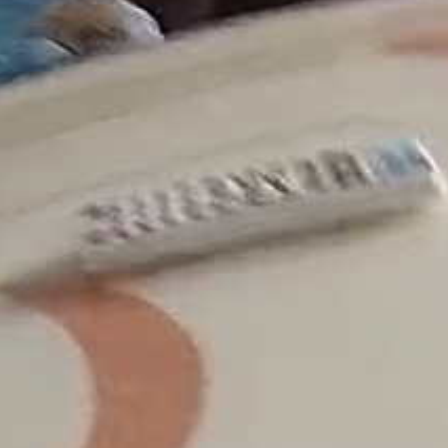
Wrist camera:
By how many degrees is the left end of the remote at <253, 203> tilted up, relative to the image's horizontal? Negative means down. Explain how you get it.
Ends: left <68, 250>; right <440, 166>
Result: -13
